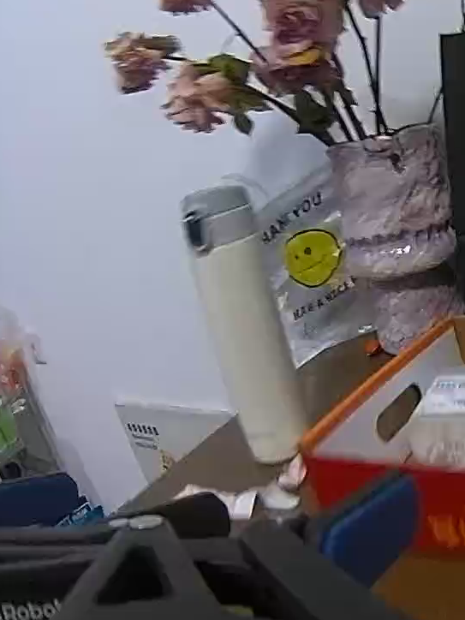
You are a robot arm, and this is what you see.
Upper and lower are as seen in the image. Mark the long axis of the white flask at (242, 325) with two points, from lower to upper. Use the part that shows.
(286, 460) and (210, 187)
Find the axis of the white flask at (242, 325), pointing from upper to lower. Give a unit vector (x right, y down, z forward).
(0.28, 0.93, 0.23)
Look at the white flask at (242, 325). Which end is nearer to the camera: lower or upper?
The upper end.
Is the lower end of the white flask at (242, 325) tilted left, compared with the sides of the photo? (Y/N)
N
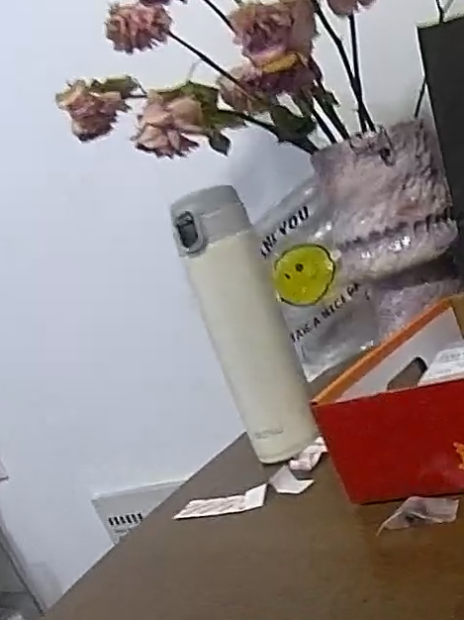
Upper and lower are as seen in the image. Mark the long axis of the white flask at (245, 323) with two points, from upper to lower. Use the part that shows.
(204, 188) and (292, 456)
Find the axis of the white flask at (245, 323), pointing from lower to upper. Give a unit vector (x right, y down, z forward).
(-0.34, -0.93, -0.11)
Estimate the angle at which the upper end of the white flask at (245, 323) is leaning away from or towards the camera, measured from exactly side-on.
8° towards the camera.
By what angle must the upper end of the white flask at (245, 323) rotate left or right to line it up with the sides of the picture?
Turn it 18° right.
